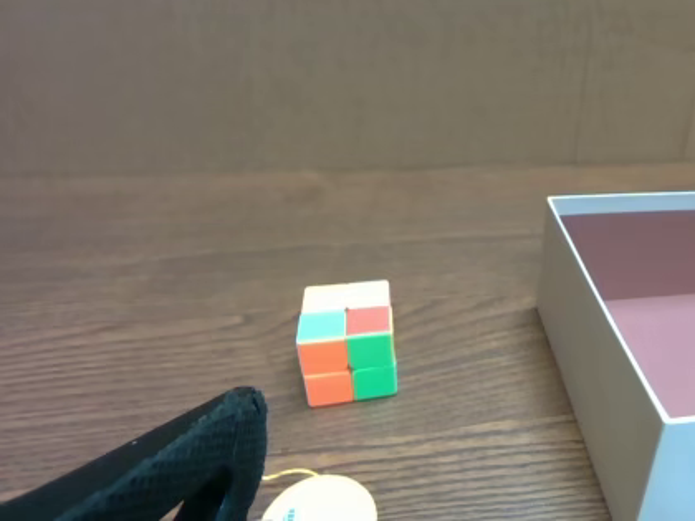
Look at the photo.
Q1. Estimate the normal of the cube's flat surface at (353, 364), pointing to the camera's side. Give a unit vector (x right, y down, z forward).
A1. [-0.03, 0.58, -0.81]

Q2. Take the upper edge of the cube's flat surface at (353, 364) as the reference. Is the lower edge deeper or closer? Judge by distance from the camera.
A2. Deeper

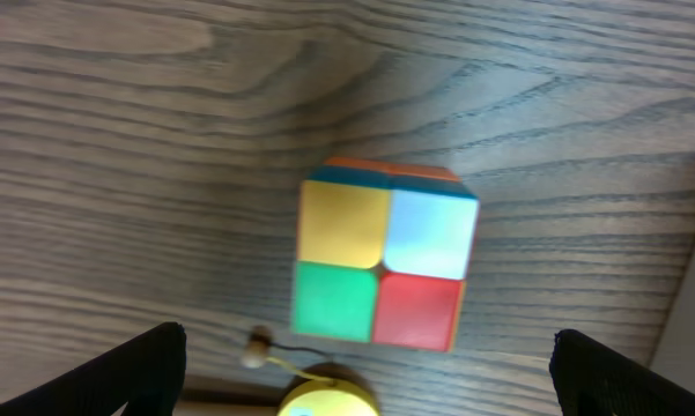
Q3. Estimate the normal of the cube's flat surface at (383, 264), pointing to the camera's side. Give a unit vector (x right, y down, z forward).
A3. [-0.13, 0.22, -0.97]

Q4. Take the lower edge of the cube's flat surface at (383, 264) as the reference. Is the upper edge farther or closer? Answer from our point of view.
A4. Closer

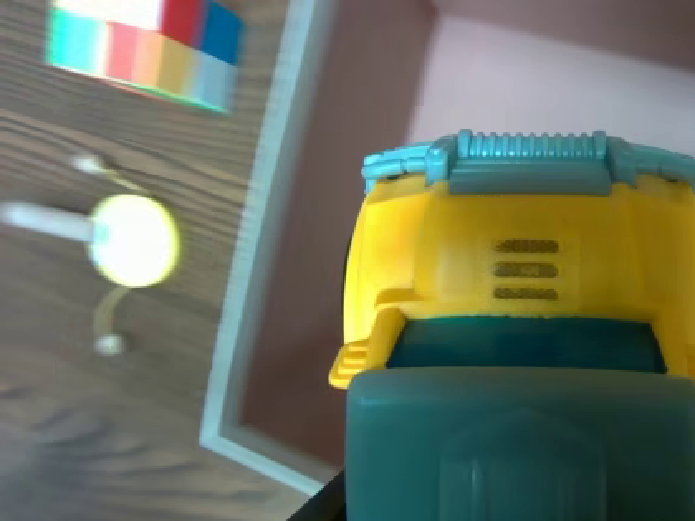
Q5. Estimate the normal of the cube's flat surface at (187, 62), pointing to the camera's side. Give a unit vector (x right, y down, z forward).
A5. [0.84, 0.27, -0.47]

